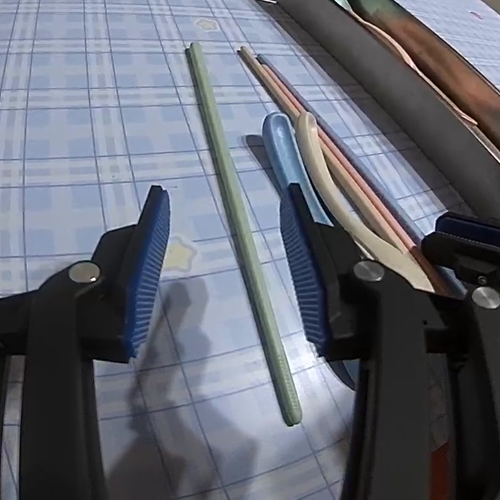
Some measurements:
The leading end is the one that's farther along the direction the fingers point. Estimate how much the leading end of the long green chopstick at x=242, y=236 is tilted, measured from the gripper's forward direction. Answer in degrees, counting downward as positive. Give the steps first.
Ends: upper x=192, y=43; lower x=295, y=424
Axis, lower to upper (right, down, forward): x=-0.24, y=-0.89, z=0.39
Fingers: x=-0.07, y=-0.60, z=0.80
Result: -29
